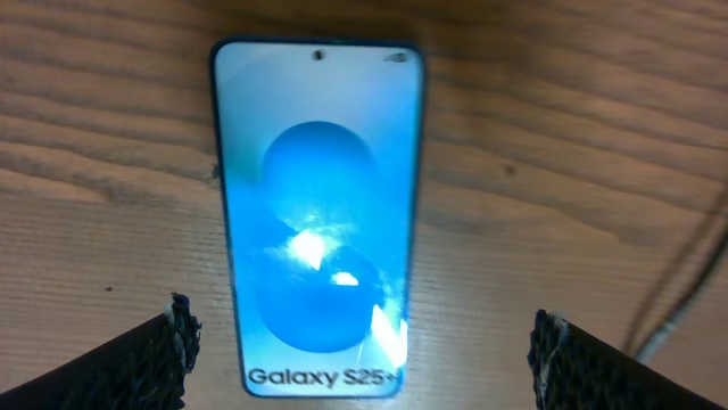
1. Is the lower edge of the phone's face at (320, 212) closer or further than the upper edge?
further
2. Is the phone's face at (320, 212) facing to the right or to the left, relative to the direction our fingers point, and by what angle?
right by 2°
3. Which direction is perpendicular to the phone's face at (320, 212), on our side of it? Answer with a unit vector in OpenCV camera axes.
x=0.03, y=0.32, z=-0.95
